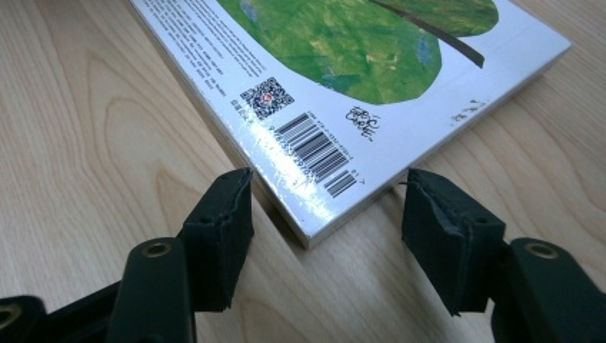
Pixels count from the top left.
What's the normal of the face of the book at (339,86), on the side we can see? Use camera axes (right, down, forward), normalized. x=-0.03, y=-0.40, z=-0.92
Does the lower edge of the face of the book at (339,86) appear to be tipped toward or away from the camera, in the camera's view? Toward the camera.
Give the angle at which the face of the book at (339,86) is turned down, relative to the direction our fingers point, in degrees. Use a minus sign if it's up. -41
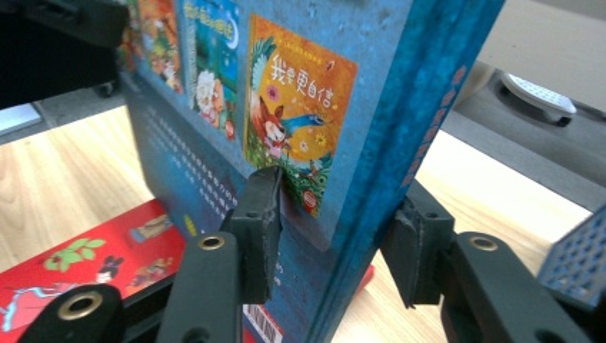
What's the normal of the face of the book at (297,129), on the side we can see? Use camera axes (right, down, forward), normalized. x=-0.76, y=0.27, z=-0.59
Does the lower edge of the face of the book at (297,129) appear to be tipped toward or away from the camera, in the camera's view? Away from the camera.
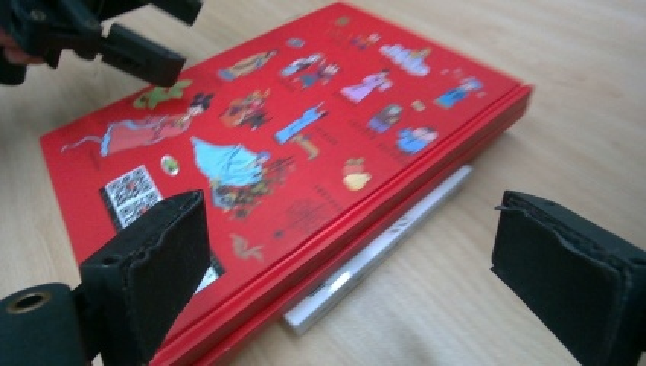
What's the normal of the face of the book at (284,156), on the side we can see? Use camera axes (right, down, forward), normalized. x=-0.08, y=-0.60, z=-0.80
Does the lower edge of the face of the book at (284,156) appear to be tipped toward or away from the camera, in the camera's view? Toward the camera.
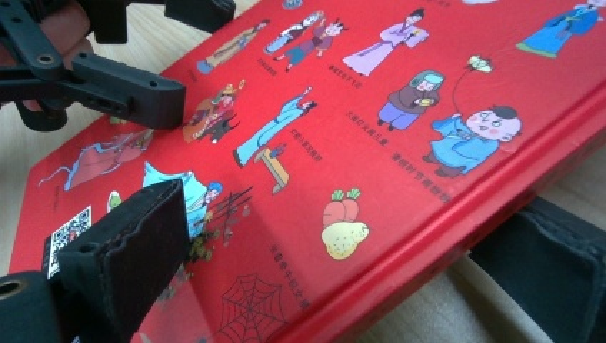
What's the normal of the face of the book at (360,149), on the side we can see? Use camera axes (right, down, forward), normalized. x=-0.38, y=-0.54, z=-0.76
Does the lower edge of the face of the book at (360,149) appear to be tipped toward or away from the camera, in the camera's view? Toward the camera.
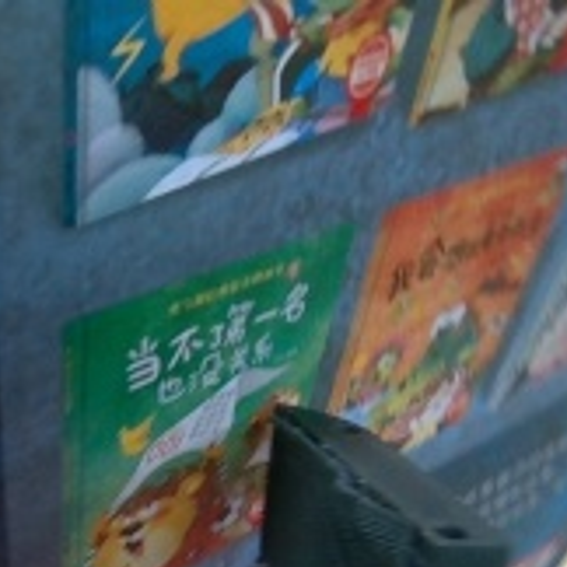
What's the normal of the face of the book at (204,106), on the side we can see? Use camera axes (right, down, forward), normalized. x=0.72, y=0.37, z=-0.59
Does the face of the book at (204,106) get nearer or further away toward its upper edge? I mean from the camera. Nearer.
